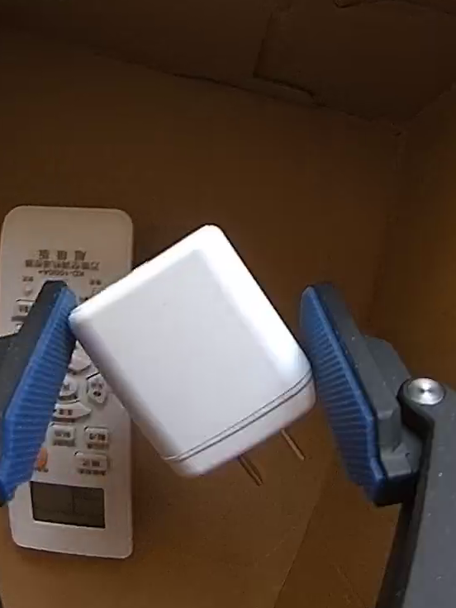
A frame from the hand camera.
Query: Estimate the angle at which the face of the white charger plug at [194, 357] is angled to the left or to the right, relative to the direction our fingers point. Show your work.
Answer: Normal (right, down, forward): [0.05, 0.04, -1.00]
Fingers: [-0.07, -0.51, 0.86]
Result: 2° to the left
